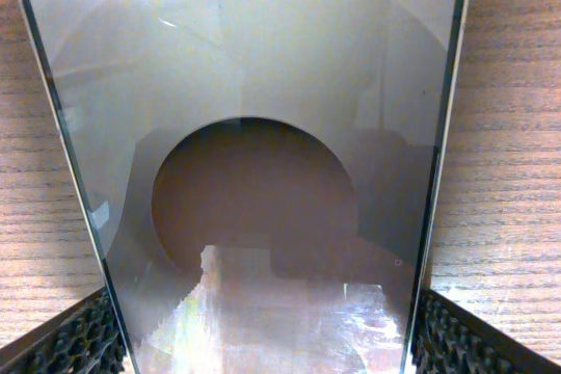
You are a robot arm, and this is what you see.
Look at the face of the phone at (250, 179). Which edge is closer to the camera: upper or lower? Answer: The upper edge
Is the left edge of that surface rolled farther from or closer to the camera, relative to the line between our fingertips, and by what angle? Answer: 0 degrees
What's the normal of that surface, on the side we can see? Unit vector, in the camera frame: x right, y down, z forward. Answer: (0.00, 0.37, -0.93)
